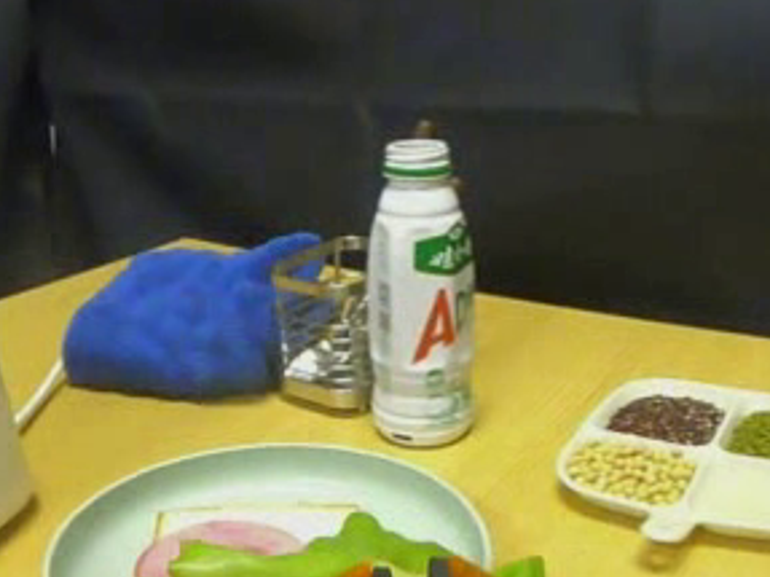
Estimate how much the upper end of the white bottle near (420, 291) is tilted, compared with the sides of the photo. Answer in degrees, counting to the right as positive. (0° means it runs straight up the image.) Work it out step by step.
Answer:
Ends: upper (418, 135); lower (421, 447)
Result: -1
